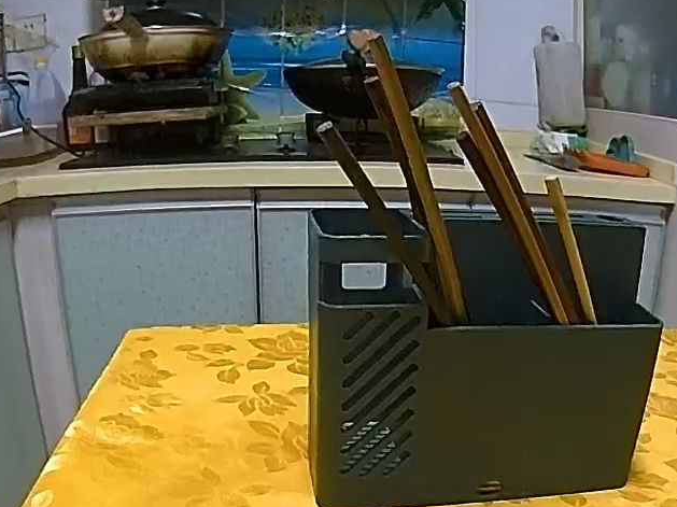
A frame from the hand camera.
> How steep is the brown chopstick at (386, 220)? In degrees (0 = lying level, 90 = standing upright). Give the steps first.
Ends: upper (321, 121); lower (447, 322)
Axis, lower to upper (right, down, forward): (-0.49, -0.70, -0.52)
Up: (0.01, -0.97, -0.24)
Result: 53°
